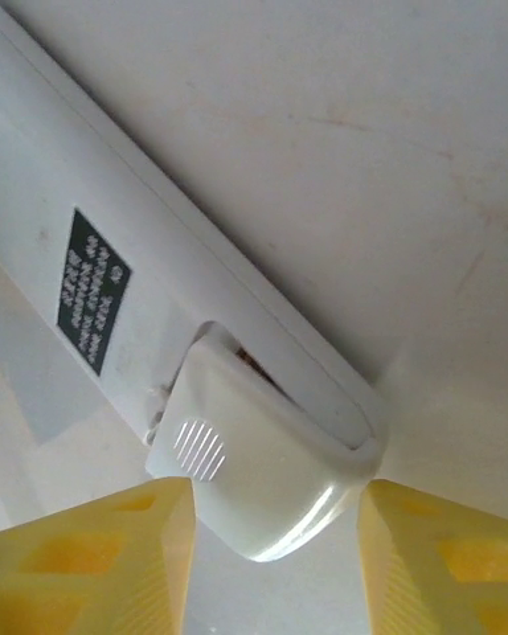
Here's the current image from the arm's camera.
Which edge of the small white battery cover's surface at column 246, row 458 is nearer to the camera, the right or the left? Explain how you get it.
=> Normal (right, down, forward): (-0.64, 0.35, -0.69)
Result: the right edge
